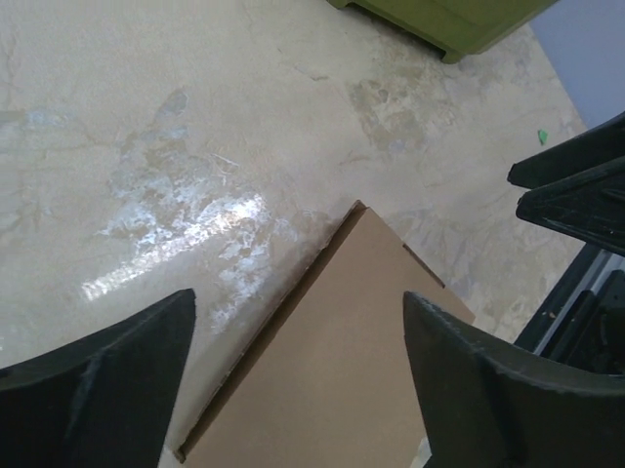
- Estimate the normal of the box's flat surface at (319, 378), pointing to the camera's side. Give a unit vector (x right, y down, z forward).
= [0.46, -0.23, -0.85]
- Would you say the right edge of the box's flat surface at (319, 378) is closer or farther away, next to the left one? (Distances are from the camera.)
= Farther away
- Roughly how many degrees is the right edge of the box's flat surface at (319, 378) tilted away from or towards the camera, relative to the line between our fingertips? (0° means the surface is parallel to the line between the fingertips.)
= Away by 28 deg
